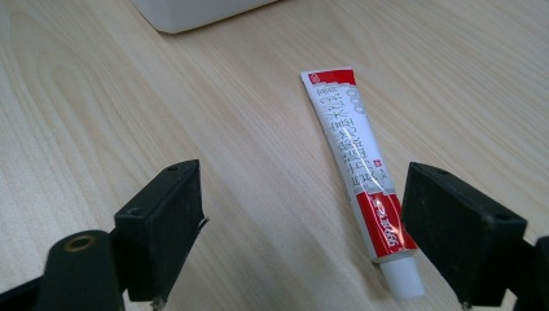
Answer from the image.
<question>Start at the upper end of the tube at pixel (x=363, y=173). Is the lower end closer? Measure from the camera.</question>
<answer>yes</answer>
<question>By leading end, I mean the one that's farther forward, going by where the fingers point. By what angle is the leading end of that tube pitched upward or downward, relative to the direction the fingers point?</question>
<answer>43 degrees upward</answer>
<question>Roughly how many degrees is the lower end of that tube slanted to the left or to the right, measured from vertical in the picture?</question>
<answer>21 degrees to the right</answer>
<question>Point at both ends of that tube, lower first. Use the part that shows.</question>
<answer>(x=411, y=298) and (x=320, y=64)</answer>
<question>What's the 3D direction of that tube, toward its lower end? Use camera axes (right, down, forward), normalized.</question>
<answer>[0.20, 0.86, -0.47]</answer>
